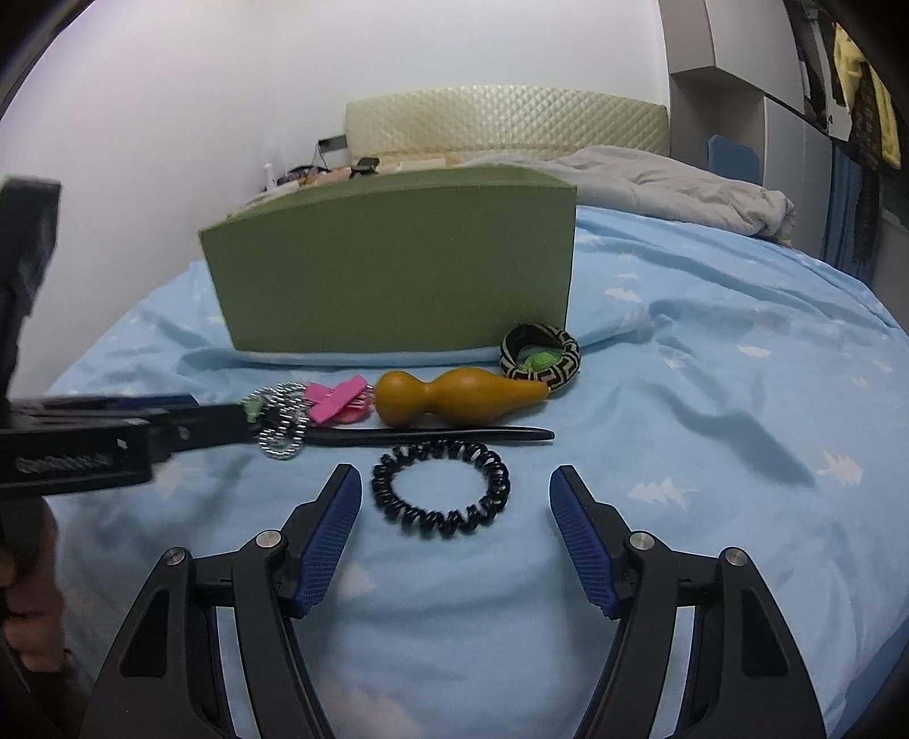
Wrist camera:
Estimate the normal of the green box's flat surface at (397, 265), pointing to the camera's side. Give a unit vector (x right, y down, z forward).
x=-0.03, y=0.53, z=-0.85
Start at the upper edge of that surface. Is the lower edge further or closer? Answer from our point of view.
Further
